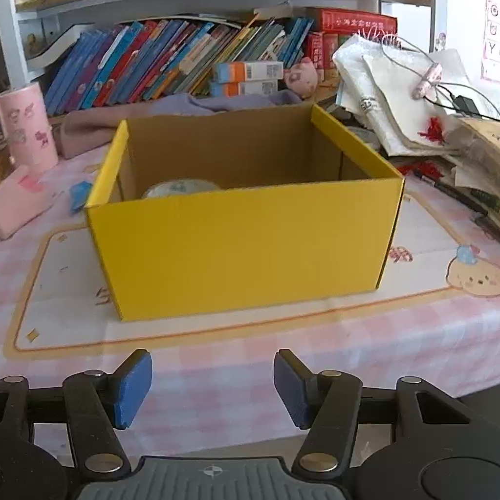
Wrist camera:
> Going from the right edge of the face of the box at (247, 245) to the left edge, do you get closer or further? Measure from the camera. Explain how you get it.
Normal (right, down, forward): x=0.18, y=0.61, z=-0.77
Result: Closer
